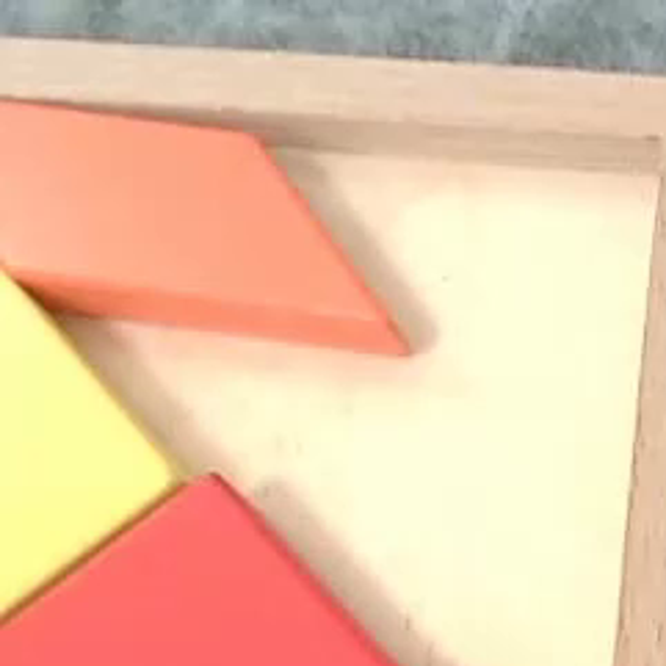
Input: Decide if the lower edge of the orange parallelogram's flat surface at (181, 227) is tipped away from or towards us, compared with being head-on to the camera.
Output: Towards
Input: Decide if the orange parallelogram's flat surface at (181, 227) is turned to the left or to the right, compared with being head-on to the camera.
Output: Left
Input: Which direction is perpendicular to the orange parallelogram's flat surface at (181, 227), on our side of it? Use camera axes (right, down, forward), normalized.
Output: [-0.32, -0.47, -0.82]
